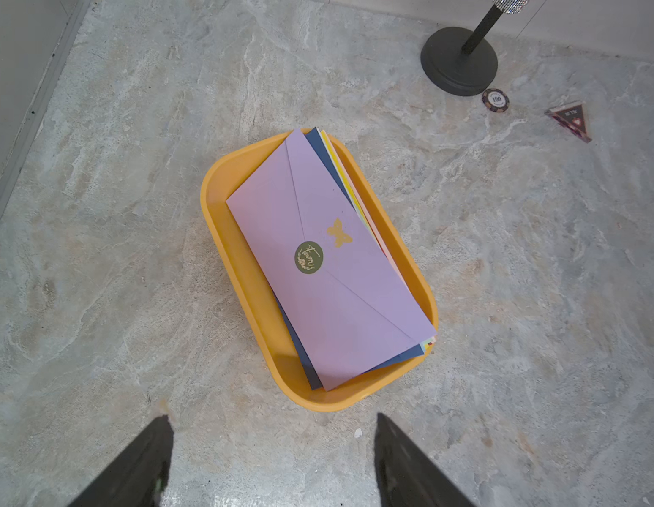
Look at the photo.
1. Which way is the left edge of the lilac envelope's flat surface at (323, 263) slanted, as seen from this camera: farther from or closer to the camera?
Farther from the camera
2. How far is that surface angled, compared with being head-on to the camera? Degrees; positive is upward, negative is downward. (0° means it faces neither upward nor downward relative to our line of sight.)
1
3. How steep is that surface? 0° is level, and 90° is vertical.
35°
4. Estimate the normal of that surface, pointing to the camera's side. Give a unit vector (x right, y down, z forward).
[-0.28, -0.04, -0.96]
